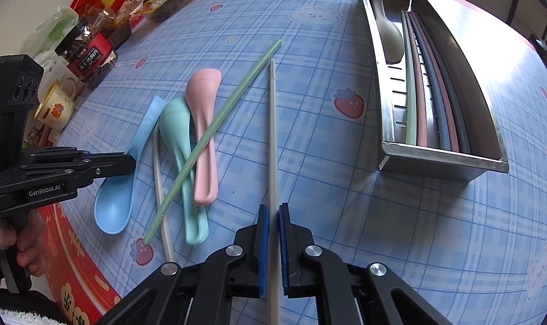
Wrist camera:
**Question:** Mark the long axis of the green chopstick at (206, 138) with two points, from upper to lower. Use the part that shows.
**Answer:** (280, 40) and (144, 244)

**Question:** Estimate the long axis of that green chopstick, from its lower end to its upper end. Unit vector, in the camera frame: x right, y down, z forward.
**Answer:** x=0.45, y=-0.84, z=0.31

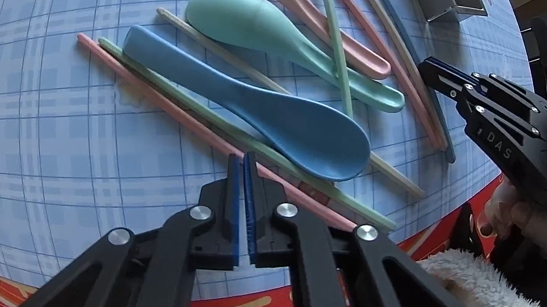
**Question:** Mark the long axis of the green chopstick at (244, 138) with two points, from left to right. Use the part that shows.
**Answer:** (98, 39) and (395, 228)

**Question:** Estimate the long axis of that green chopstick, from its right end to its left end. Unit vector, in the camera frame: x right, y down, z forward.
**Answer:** x=-0.81, y=-0.52, z=-0.27

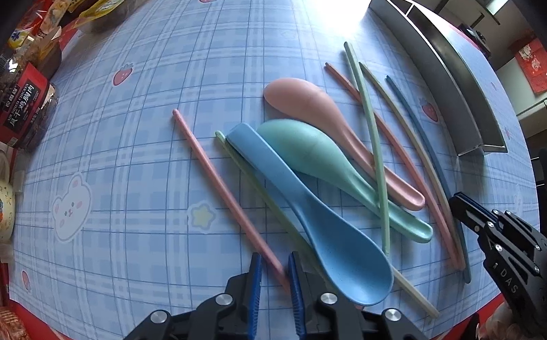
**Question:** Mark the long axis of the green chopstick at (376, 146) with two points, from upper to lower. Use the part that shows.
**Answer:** (345, 41) and (385, 256)

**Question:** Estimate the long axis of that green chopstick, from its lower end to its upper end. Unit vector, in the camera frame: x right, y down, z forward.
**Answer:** x=-0.01, y=-0.94, z=0.33

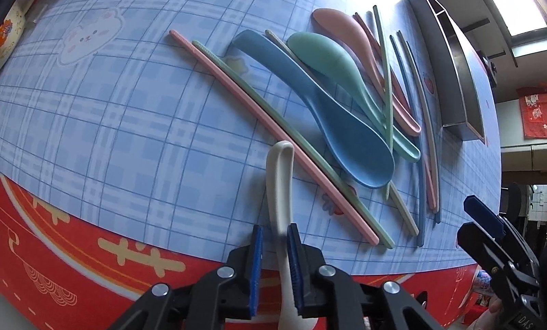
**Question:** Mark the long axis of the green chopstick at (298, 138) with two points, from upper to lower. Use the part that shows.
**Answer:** (193, 40) and (392, 248)

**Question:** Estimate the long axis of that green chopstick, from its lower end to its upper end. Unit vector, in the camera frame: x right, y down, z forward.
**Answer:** x=-0.70, y=-0.69, z=-0.15

